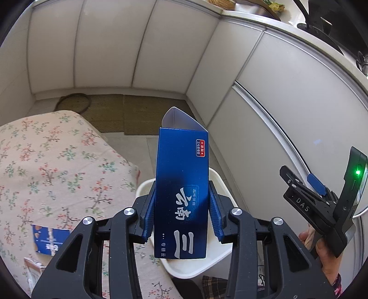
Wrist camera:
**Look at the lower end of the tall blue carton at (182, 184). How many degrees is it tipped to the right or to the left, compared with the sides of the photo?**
Left by 2 degrees

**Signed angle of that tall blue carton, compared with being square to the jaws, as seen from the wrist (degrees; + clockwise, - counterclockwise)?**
3

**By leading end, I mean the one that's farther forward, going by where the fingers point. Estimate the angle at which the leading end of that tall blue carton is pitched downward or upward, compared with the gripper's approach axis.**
Up by 60 degrees

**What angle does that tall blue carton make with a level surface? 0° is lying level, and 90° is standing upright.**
26 degrees

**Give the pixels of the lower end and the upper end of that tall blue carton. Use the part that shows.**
(178, 259) and (185, 107)

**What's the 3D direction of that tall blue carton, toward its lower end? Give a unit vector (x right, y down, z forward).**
(-0.04, 0.96, -0.26)

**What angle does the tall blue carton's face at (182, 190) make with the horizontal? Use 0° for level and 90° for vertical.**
31 degrees

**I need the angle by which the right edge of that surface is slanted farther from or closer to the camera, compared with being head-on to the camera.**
Farther by 7 degrees

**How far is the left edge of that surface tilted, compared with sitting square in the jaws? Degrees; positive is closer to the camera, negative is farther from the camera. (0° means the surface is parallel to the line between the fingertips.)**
7

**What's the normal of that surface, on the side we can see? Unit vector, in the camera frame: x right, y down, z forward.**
(0.14, -0.24, -0.96)

